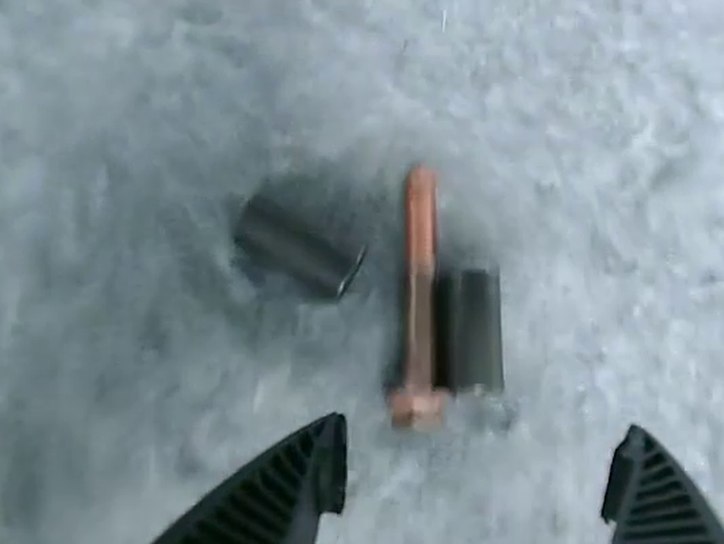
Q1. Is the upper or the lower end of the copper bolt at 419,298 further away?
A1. the upper end

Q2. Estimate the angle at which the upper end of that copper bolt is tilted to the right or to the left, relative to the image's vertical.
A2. to the right by 1 degree

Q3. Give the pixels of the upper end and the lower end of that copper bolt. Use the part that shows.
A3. 421,166 and 417,427

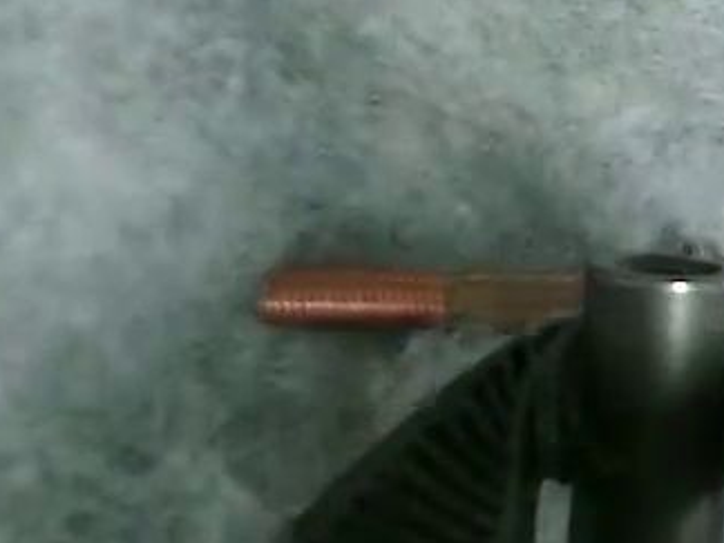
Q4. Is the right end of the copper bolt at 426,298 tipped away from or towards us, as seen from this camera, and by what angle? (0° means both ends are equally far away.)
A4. 0 degrees

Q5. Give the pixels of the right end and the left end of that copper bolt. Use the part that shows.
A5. 579,301 and 258,295

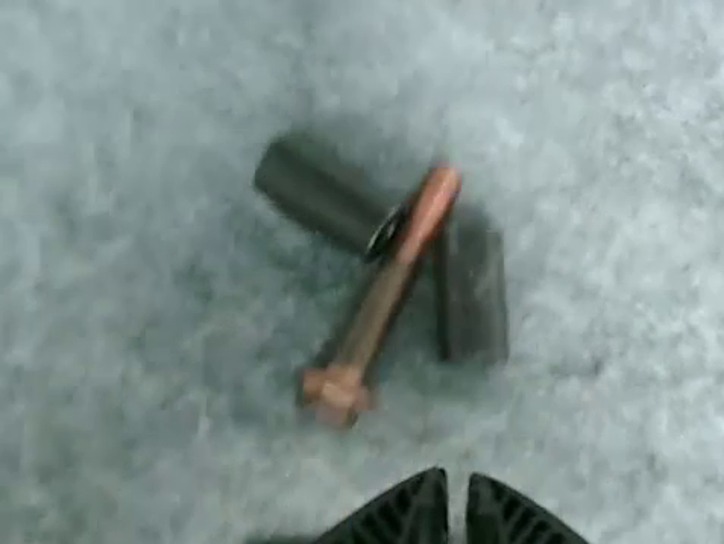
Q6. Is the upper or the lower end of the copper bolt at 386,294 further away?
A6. the upper end

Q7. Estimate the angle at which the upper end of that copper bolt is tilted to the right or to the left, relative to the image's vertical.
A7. to the right by 28 degrees

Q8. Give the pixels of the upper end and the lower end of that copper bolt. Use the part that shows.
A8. 452,168 and 320,419

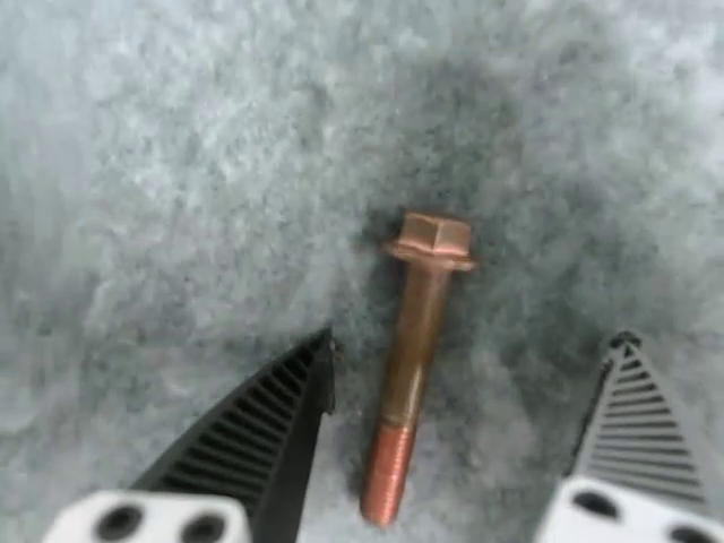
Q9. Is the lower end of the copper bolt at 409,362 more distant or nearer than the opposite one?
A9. more distant

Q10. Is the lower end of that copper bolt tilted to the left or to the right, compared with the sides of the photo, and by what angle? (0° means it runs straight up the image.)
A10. to the left by 12 degrees

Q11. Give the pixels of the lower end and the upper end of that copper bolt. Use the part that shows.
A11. 375,524 and 441,216

